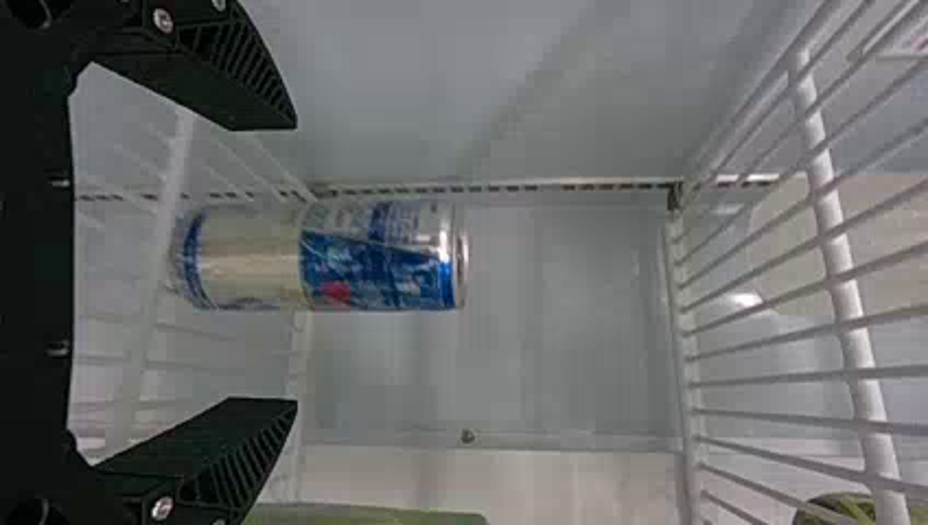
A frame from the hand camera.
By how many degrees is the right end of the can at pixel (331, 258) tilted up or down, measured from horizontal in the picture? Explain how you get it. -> Ends: right (467, 253); left (171, 265)
Result: 2 degrees up.
